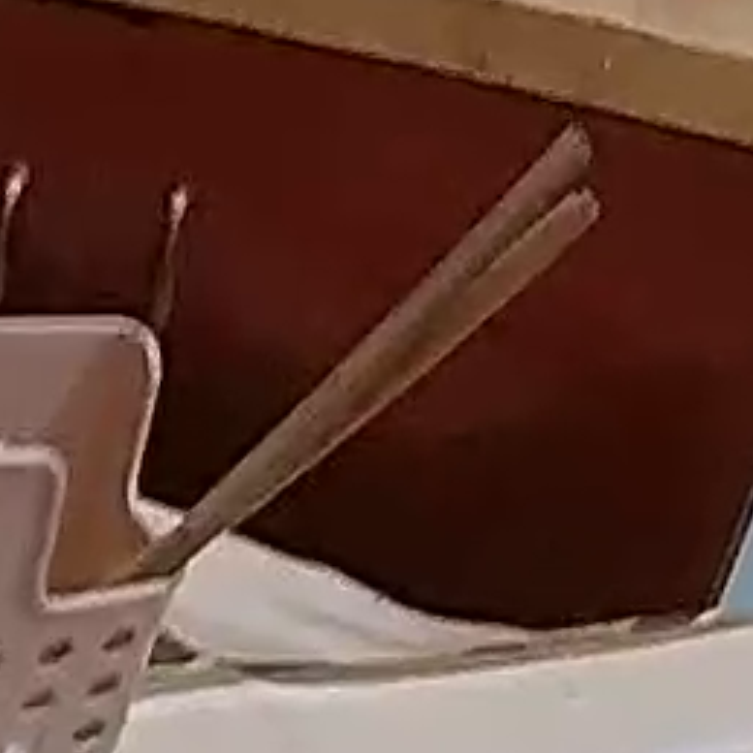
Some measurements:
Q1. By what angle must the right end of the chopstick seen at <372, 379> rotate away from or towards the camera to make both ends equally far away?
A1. turn it away from the camera by 13 deg

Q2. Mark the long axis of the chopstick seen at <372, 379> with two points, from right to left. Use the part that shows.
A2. <603, 155> and <129, 591>

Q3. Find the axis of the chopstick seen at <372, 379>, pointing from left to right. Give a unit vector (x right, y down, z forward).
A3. x=0.74, y=-0.64, z=-0.21

